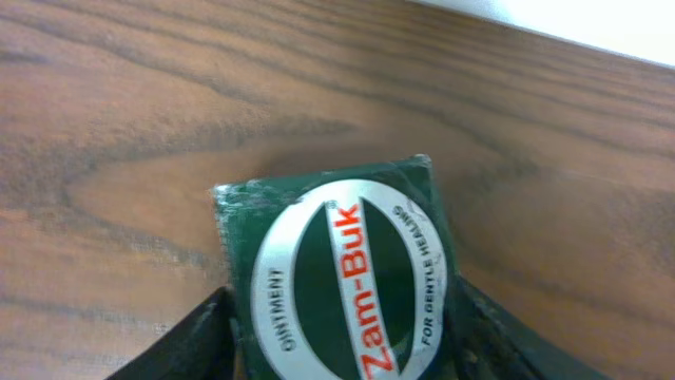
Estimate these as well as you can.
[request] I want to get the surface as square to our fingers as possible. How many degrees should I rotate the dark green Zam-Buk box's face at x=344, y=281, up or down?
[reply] Turn it 33° down.
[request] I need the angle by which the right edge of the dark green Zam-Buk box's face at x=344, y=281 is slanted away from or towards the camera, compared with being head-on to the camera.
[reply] 11° away from the camera.
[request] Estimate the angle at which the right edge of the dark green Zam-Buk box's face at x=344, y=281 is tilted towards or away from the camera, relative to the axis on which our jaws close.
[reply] 10° away from the camera.
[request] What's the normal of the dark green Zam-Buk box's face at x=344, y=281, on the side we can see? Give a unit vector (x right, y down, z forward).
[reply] [0.17, -0.14, -0.98]
